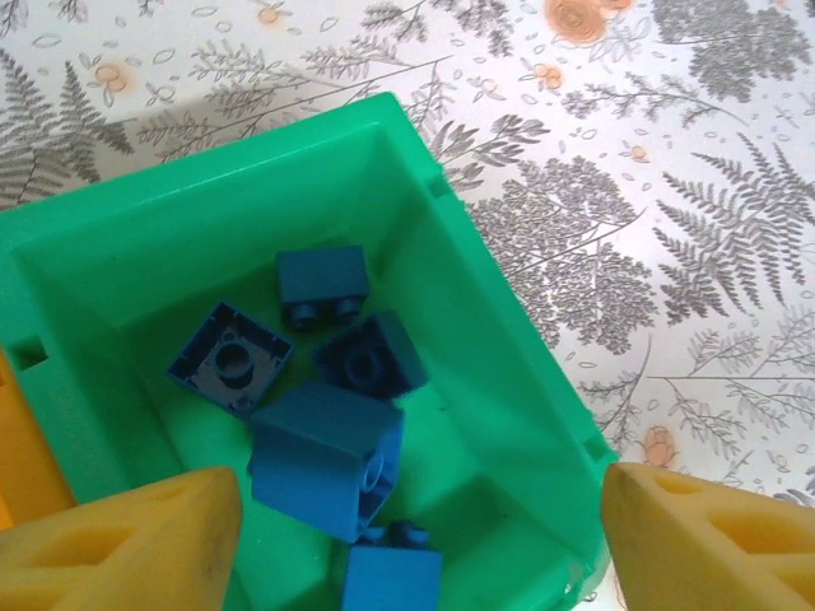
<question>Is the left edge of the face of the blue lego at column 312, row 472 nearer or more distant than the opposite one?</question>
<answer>More distant</answer>
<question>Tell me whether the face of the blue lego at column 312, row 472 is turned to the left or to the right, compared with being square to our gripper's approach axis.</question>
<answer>Left</answer>
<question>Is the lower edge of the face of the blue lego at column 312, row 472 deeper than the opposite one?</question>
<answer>Yes</answer>
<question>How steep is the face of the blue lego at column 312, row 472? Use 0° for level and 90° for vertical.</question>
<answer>40 degrees</answer>
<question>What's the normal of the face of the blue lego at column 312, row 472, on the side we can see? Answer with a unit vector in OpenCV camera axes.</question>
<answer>[-0.33, 0.08, -0.94]</answer>
